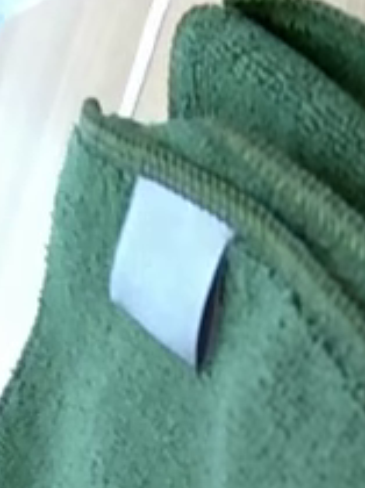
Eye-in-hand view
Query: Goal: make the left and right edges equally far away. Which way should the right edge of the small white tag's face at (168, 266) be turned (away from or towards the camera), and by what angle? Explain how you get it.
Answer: Normal (right, down, forward): (-0.86, -0.12, -0.50)
Result: turn it 61 degrees away from the camera
